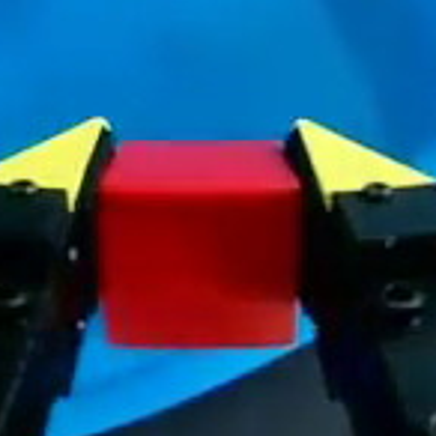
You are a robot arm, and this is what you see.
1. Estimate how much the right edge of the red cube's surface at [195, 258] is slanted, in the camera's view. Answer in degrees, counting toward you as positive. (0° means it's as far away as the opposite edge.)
-2
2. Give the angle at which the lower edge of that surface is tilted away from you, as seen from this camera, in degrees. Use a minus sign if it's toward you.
27
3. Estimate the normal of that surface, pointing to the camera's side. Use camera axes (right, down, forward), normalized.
x=0.06, y=0.39, z=-0.92
